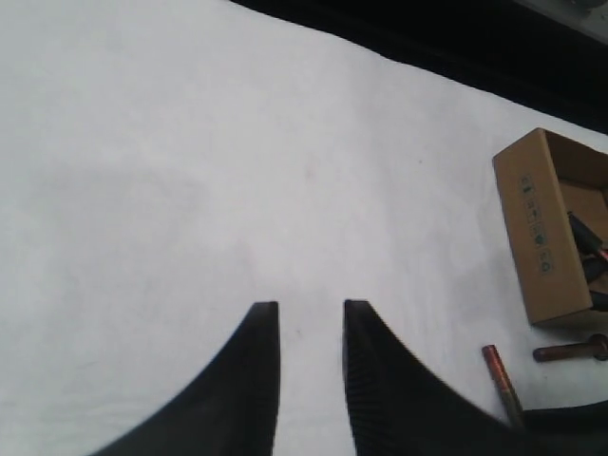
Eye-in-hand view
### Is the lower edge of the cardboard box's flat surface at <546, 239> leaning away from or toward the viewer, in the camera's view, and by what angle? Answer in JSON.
{"direction": "toward", "degrees": 11}

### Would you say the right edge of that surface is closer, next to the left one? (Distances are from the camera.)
yes

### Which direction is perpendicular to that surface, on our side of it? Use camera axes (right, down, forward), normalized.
(-0.90, -0.17, -0.39)

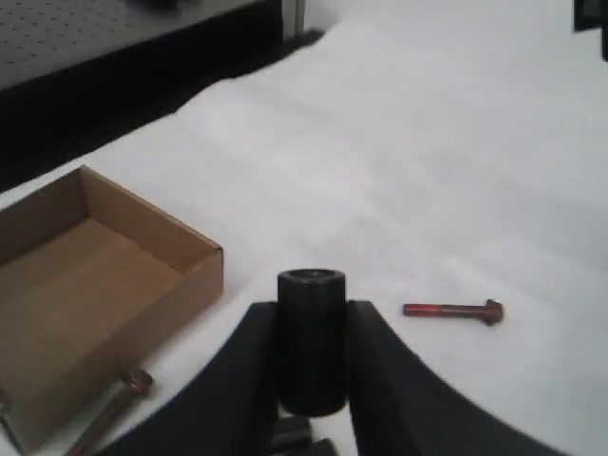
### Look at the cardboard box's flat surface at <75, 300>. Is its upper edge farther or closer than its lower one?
farther

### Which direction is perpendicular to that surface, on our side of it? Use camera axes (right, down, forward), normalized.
(0.18, -0.76, -0.63)

